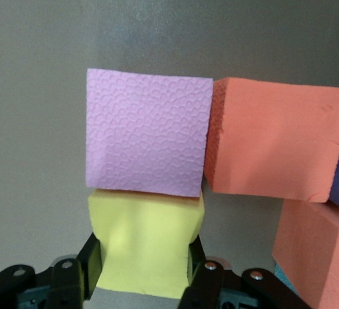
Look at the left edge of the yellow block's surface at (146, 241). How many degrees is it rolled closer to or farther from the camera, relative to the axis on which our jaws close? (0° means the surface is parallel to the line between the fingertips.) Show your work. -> Normal (right, down, forward): [0.01, 0.24, -0.97]
Line between the fingertips: [1.00, -0.02, 0.03]
Result: farther from the camera by 1°
